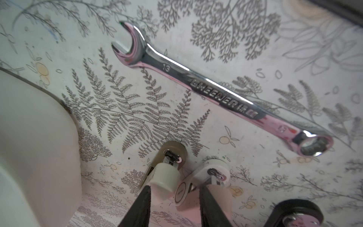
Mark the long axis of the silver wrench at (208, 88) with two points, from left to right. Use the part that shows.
(113, 37) and (325, 152)
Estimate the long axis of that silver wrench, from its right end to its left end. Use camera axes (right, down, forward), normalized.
x=-0.89, y=-0.45, z=-0.02
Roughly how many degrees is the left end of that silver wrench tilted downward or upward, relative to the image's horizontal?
29 degrees up
